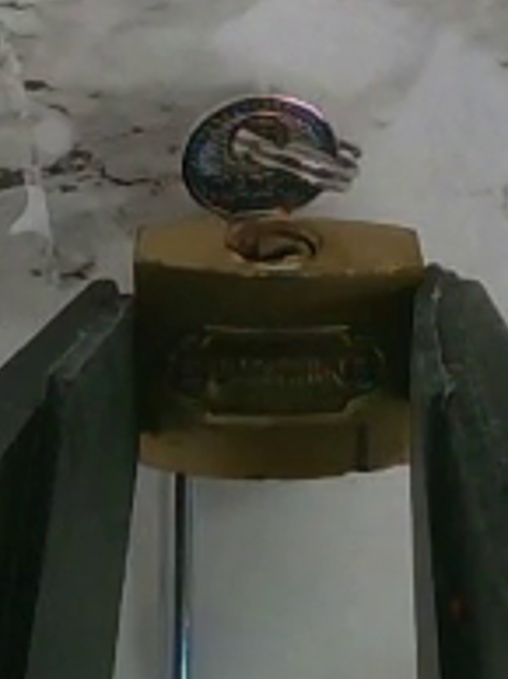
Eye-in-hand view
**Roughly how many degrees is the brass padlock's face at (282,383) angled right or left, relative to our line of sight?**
1° right

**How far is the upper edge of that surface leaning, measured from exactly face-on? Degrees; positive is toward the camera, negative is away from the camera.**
14

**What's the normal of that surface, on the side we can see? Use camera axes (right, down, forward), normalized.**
x=-0.01, y=0.21, z=-0.98

